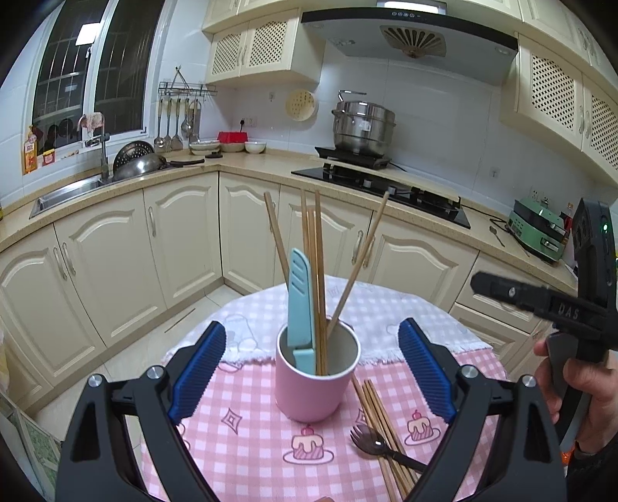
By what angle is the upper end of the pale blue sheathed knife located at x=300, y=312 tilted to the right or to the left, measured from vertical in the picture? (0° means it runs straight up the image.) To the left by 2 degrees.
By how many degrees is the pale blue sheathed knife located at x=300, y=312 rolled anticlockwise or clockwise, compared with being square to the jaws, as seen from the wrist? Anticlockwise by 2 degrees.
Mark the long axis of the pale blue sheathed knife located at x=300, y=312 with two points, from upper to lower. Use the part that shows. x=299, y=247 and x=303, y=376
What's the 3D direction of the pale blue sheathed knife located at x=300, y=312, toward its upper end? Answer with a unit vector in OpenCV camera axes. [-0.02, -1.00, -0.01]
